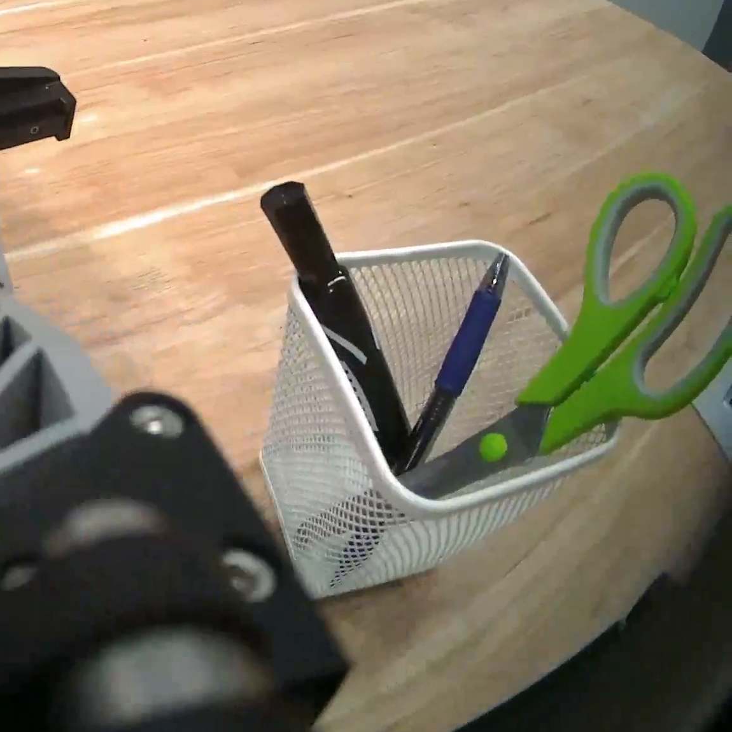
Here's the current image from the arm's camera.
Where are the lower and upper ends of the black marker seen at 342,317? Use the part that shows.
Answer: 403,460 and 276,185
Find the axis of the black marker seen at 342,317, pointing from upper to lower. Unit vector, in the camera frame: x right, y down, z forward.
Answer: (0.29, 0.69, 0.67)
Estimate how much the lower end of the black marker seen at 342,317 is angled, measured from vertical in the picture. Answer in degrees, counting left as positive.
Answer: -25
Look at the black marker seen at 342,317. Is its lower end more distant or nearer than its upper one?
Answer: More distant.
